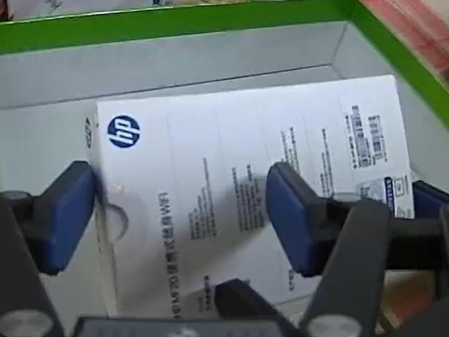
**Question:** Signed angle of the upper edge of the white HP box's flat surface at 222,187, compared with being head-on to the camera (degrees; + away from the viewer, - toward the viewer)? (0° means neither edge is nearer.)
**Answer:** 5

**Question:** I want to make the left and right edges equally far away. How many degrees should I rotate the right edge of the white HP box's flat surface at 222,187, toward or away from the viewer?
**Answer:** Turn it 19 degrees toward the viewer.

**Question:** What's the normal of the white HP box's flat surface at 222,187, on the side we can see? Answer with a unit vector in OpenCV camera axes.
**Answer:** [0.34, -0.12, -0.93]

